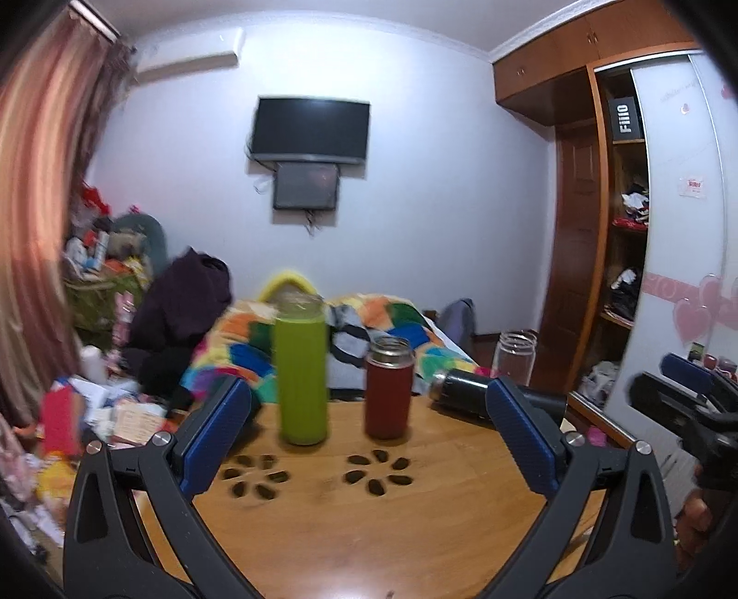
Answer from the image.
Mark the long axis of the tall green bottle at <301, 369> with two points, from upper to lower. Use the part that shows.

<300, 292> and <306, 445>

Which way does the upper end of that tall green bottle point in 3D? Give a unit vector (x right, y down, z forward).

x=0.04, y=-0.98, z=-0.18

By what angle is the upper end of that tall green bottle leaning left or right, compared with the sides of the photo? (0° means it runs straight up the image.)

left by 3 deg

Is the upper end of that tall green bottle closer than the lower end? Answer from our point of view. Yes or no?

yes

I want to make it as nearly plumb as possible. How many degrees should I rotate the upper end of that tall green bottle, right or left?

0 deg

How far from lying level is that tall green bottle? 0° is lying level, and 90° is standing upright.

89 deg

